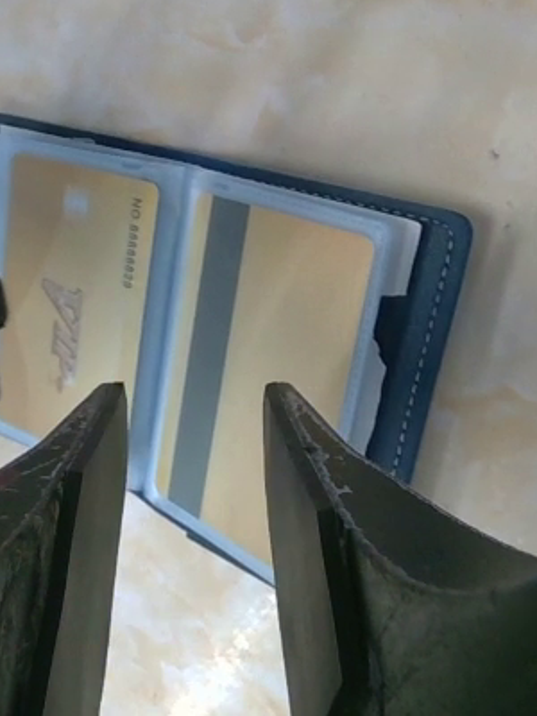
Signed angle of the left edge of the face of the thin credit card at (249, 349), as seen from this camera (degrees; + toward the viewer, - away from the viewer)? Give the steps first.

Normal (right, down, forward): (-0.50, 0.19, -0.85)
Result: -32

